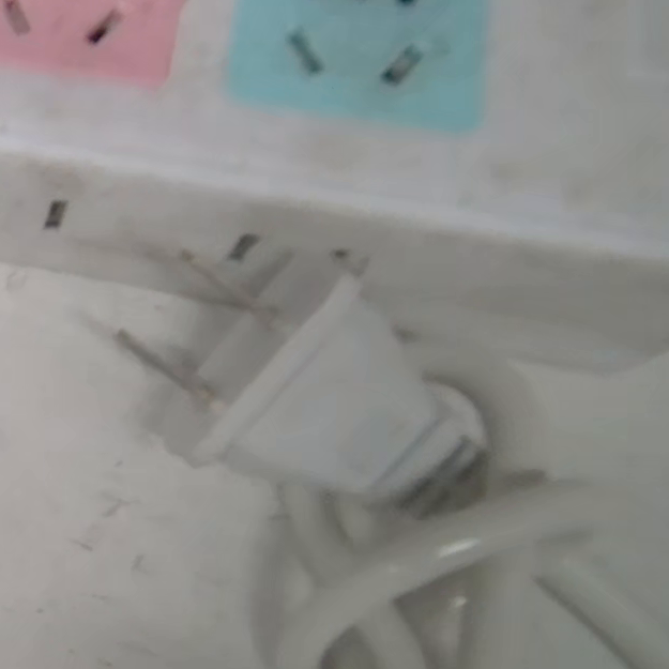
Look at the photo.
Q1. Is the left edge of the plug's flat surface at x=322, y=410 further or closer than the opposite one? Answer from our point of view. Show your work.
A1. Normal (right, down, forward): [0.43, 0.20, -0.88]
Result: closer

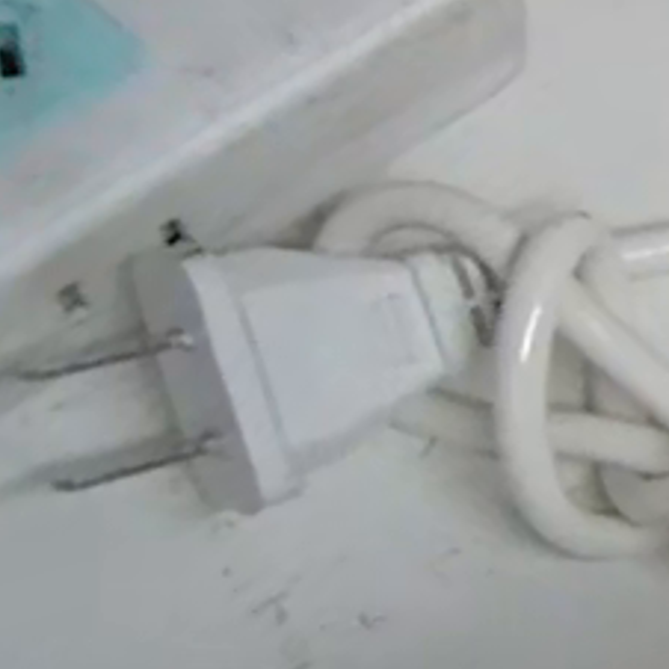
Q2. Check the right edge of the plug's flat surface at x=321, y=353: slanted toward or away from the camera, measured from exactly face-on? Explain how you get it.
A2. Normal (right, down, forward): [0.32, -0.06, -0.95]
Result: away from the camera

